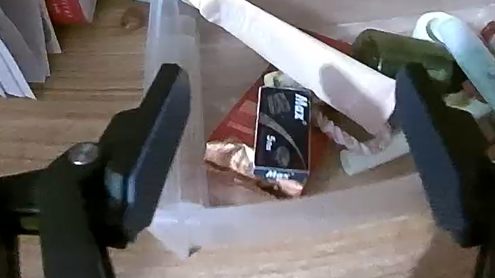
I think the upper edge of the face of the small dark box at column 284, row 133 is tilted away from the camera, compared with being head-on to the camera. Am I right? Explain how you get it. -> Normal (right, down, forward): (0.03, -0.41, -0.91)
Result: yes
